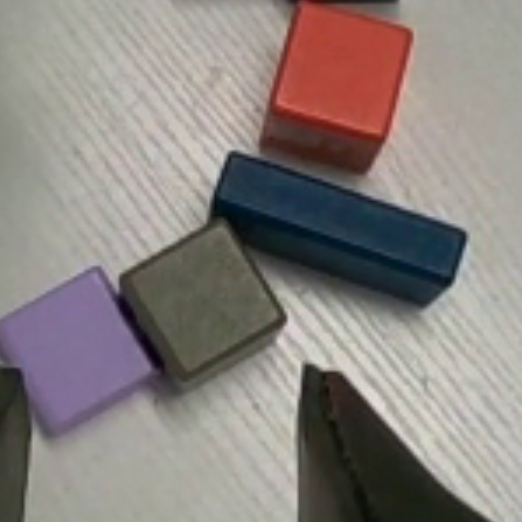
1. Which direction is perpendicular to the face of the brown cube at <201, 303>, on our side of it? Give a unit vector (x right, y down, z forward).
(0.06, -0.21, -0.98)
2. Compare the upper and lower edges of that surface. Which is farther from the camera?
Upper
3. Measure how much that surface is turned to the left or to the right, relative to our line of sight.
1° right
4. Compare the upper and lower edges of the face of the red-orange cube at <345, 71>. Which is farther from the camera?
Upper
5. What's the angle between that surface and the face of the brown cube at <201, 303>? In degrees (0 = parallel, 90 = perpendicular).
1°
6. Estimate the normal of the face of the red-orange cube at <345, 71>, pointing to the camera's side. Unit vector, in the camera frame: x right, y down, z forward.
(0.05, -0.19, -0.98)
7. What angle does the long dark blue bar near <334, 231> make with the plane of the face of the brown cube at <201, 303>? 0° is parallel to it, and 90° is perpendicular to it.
1°
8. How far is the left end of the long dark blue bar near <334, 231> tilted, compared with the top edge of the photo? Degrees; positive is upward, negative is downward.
20
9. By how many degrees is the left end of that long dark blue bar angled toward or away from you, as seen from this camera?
3° toward
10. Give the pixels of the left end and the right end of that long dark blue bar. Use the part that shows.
<215, 187> and <455, 276>
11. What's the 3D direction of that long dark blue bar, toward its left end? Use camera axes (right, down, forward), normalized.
(-0.94, -0.35, -0.01)
